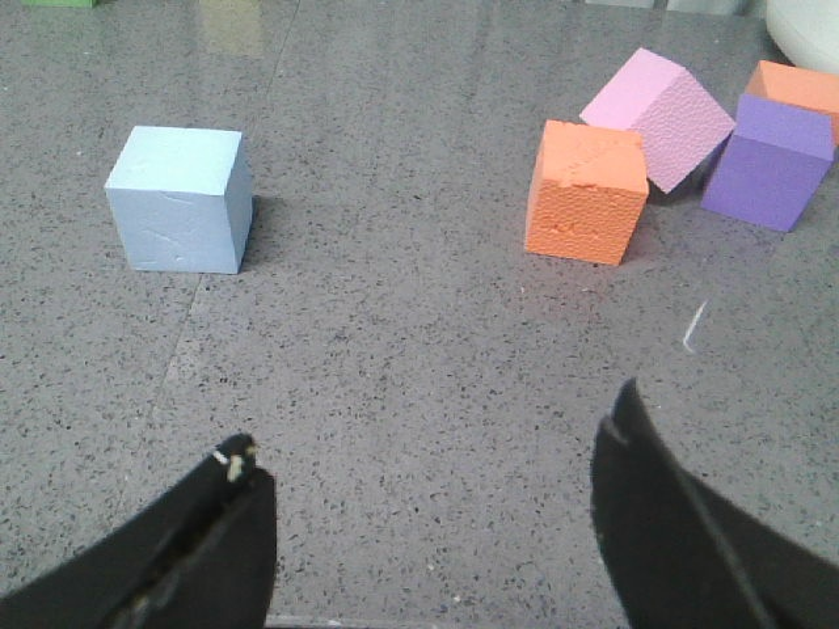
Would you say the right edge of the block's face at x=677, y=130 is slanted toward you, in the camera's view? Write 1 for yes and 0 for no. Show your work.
Normal (right, down, forward): x=0.13, y=0.58, z=-0.81
Result: 0
